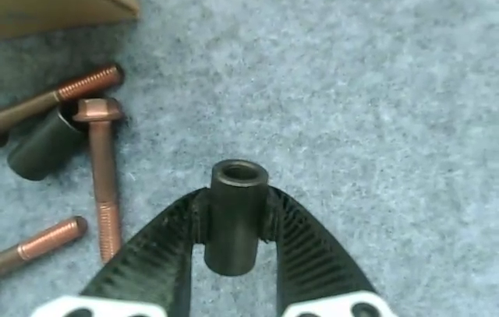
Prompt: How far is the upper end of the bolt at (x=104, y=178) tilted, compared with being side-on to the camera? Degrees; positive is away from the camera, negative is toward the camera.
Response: -16

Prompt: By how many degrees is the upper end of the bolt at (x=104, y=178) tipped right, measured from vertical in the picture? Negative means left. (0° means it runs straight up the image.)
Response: -6

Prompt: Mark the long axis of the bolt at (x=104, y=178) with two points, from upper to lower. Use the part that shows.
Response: (x=96, y=98) and (x=113, y=260)

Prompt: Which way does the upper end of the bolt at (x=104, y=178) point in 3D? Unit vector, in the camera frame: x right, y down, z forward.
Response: x=-0.03, y=-0.97, z=-0.25

